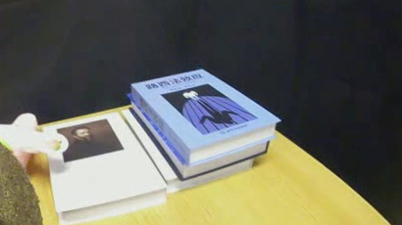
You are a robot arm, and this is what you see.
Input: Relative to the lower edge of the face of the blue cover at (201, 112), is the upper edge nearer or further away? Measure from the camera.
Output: further away
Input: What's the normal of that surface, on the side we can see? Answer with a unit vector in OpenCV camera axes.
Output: x=0.01, y=-0.86, z=-0.51
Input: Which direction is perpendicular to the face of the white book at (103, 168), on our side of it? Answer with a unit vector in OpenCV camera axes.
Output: x=0.04, y=-0.87, z=-0.49
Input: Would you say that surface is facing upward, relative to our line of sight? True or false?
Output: true
